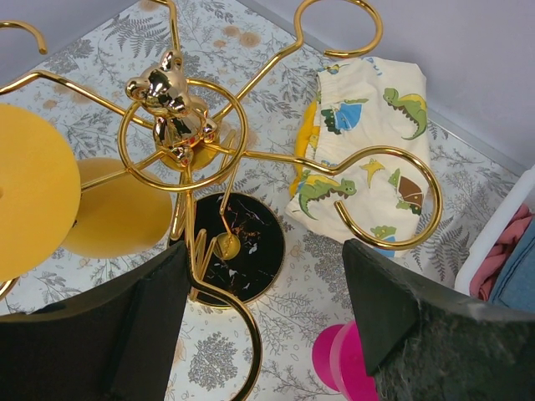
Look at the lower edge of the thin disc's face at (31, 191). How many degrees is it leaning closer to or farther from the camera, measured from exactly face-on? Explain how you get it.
Normal (right, down, forward): [0.03, -0.04, -1.00]
Result: closer to the camera by 4°
